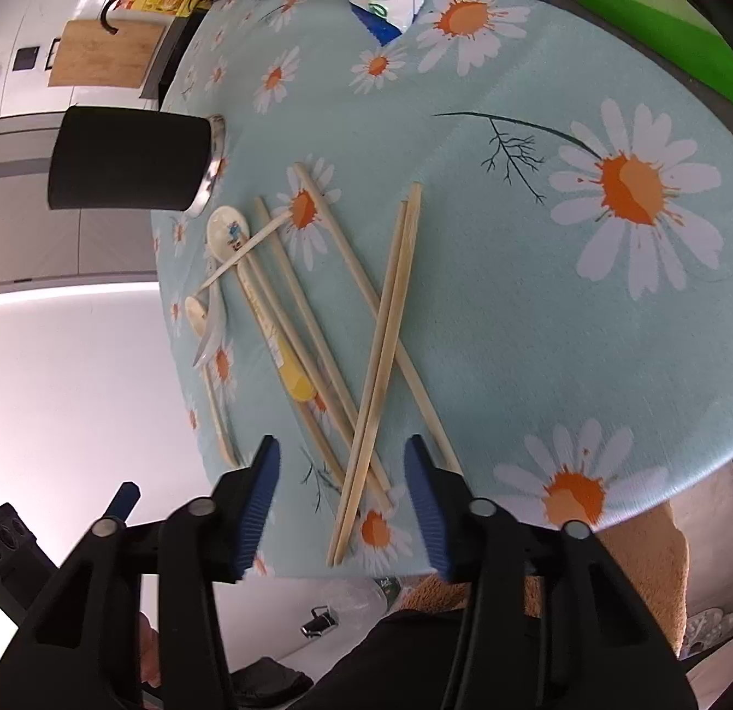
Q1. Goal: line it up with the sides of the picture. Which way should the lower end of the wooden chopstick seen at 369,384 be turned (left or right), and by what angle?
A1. turn it 11 deg right

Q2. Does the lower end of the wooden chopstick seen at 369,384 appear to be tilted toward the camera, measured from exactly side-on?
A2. no

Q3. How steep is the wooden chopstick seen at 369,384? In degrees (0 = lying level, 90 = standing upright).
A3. 1 deg

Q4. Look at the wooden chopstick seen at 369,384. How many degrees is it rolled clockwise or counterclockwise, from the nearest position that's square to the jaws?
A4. 9 deg clockwise

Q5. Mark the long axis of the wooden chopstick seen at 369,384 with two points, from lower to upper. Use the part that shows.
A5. 329,566 and 402,201

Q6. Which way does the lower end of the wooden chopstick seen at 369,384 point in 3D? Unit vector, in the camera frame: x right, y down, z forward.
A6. (-0.18, 0.95, 0.25)

